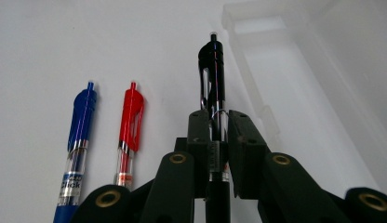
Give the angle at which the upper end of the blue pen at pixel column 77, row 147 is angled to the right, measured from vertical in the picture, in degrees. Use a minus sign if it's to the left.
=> 10
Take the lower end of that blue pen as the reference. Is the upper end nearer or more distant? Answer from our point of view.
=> More distant.
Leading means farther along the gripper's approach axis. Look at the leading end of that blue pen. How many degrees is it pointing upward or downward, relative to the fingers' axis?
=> 46° upward.
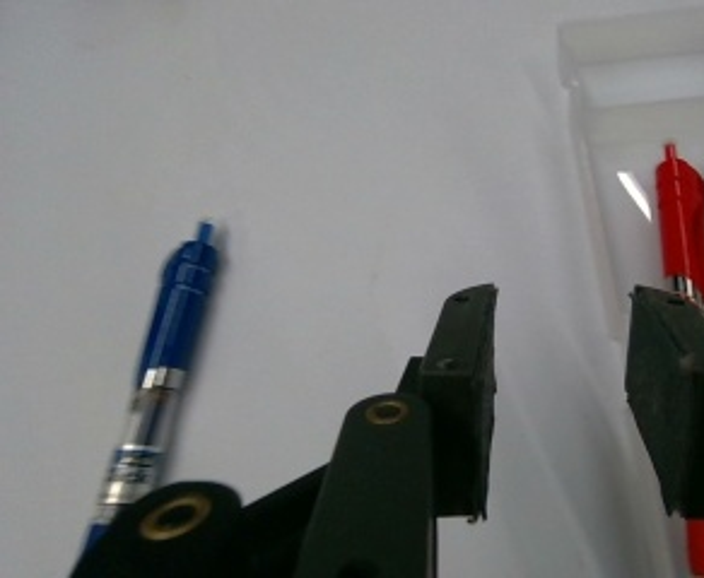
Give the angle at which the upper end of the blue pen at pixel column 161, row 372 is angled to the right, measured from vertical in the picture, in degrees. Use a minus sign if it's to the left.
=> 16
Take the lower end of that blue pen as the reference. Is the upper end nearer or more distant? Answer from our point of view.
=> More distant.
